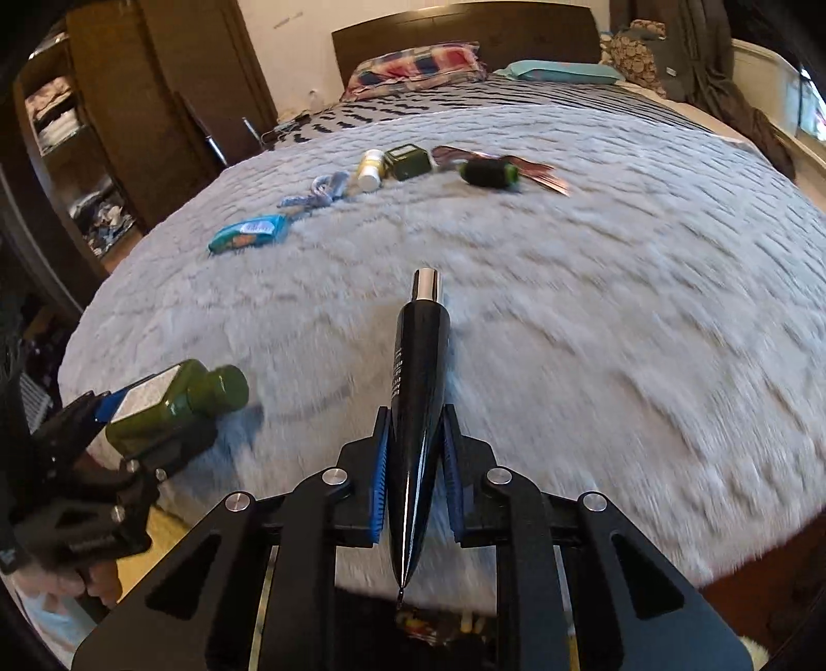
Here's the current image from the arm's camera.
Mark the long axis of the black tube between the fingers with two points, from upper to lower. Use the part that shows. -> x=426, y=268 and x=402, y=589
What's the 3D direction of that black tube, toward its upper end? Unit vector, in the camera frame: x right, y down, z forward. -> x=0.07, y=-0.78, z=0.63
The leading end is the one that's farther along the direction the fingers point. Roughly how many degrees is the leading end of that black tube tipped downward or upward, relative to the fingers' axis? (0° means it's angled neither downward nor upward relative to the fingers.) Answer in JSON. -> {"direction": "up", "degrees": 37}
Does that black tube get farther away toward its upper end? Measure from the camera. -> yep
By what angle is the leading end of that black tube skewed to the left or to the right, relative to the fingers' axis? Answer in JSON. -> {"direction": "right", "degrees": 5}
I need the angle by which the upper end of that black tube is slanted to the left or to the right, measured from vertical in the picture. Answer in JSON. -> {"direction": "right", "degrees": 4}
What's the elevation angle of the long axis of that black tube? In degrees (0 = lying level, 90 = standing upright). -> 1°
